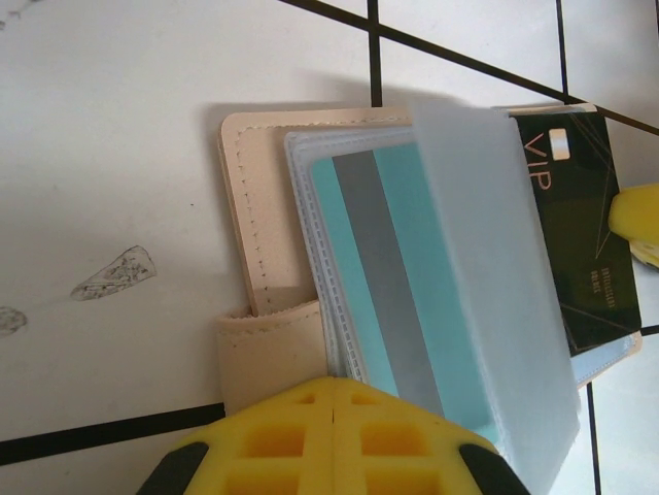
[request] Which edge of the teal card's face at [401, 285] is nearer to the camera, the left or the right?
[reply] left
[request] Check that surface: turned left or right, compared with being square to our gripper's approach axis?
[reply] right
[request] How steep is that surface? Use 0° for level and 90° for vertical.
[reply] 2°
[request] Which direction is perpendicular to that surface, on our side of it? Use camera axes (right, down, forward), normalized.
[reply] (0.49, -0.10, -0.87)
